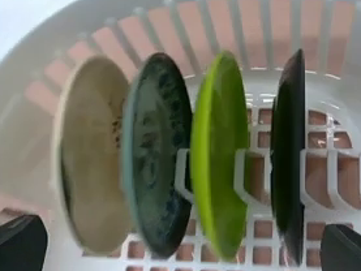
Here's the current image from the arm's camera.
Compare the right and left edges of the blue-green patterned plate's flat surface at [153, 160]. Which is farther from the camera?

right

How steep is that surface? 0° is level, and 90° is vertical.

88 degrees

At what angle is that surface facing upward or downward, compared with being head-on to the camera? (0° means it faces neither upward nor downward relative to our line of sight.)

3 degrees up

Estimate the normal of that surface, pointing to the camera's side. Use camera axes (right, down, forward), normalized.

x=0.96, y=-0.03, z=-0.27

